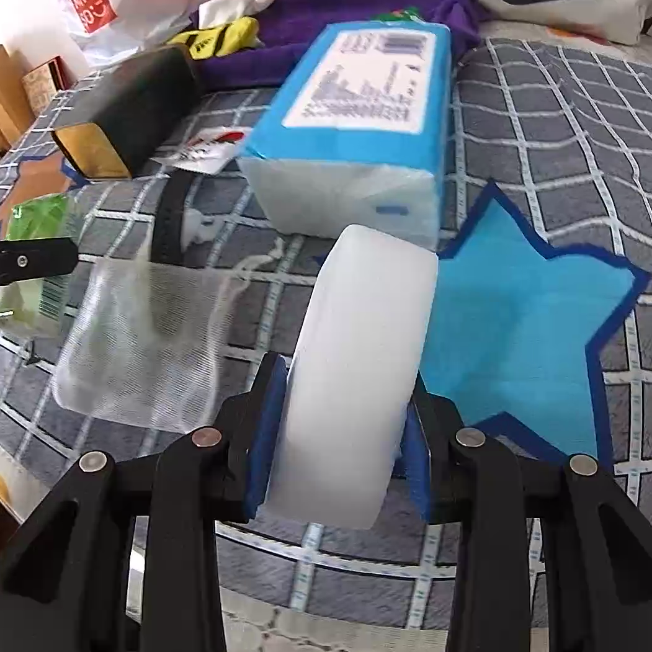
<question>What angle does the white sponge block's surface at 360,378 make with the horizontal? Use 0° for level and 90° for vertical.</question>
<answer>26°</answer>
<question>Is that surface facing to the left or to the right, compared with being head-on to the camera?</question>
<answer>right</answer>
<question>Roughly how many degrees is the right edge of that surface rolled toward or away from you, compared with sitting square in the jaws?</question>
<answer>away by 6°</answer>
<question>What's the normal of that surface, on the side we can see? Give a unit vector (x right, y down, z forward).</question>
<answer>x=0.08, y=-0.09, z=-0.99</answer>
